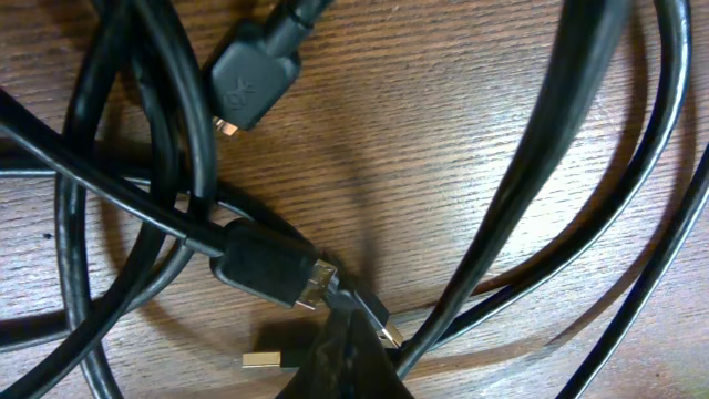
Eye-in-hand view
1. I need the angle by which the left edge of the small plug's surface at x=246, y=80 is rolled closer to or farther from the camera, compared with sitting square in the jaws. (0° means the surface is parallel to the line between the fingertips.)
5 degrees closer
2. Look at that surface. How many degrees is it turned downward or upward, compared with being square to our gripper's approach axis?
20 degrees down
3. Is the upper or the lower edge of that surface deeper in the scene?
lower
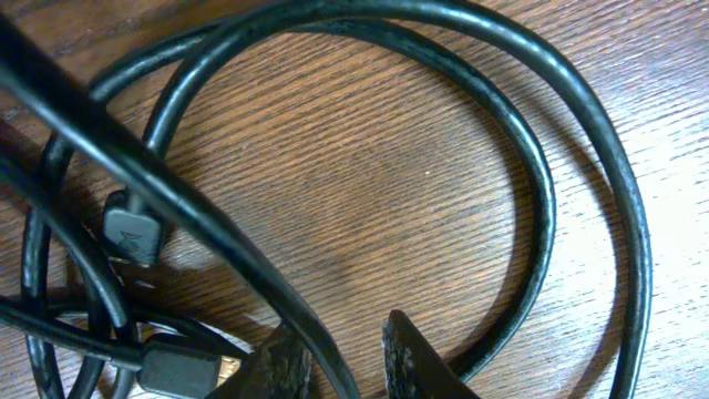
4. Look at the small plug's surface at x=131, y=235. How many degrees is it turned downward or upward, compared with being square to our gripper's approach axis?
9 degrees down
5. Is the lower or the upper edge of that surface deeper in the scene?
lower
